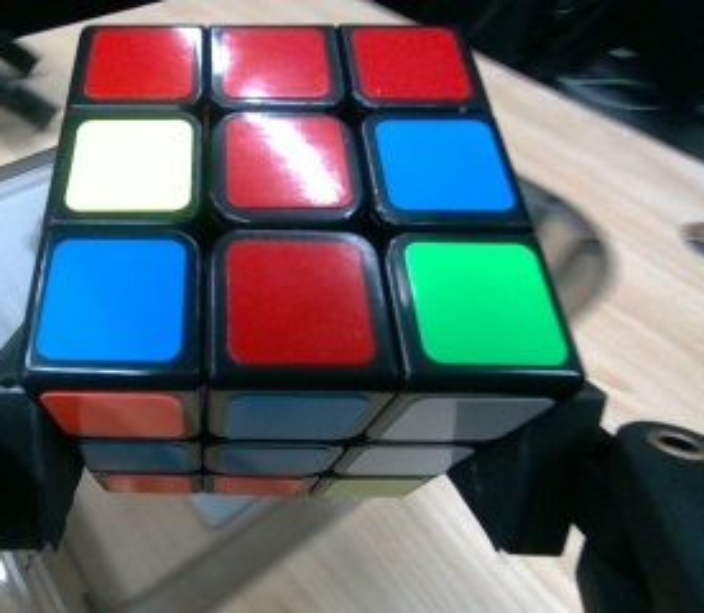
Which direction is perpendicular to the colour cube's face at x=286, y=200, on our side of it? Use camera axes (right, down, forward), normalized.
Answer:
(0.22, -0.43, -0.88)
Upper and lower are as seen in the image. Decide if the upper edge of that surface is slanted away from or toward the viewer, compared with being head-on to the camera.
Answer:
Away
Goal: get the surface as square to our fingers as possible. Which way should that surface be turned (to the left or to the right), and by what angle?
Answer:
Turn it right by 2°
